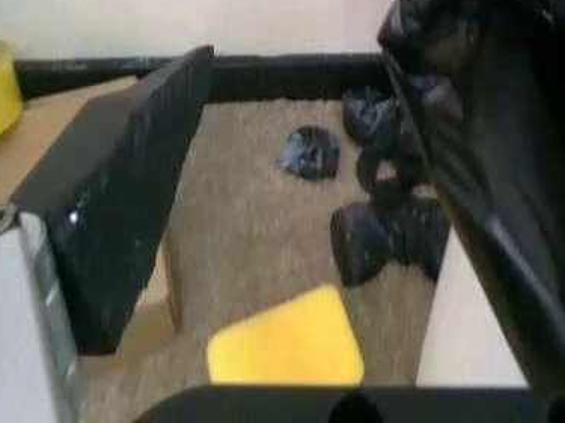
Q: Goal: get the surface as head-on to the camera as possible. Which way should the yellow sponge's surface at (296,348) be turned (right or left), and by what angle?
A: turn it left by 2°
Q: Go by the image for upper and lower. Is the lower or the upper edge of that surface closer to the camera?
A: the lower edge
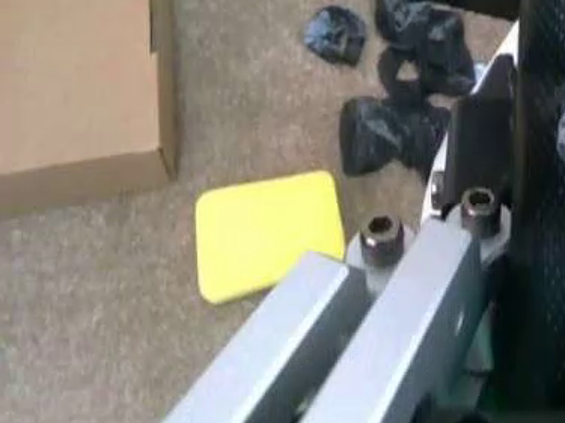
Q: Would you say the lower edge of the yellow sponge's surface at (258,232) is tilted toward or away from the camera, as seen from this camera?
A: toward the camera
